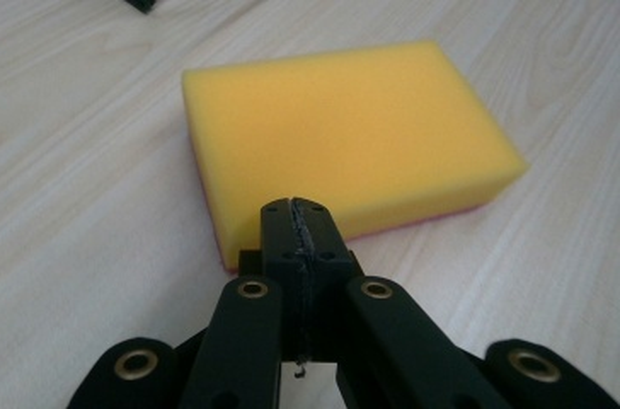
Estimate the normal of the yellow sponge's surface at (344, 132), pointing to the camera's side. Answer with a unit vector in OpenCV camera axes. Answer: (0.19, -0.42, -0.89)
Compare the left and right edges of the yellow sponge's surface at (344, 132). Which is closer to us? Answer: left
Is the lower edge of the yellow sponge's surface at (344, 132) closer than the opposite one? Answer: yes
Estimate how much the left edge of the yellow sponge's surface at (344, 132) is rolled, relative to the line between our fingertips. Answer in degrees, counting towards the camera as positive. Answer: 4
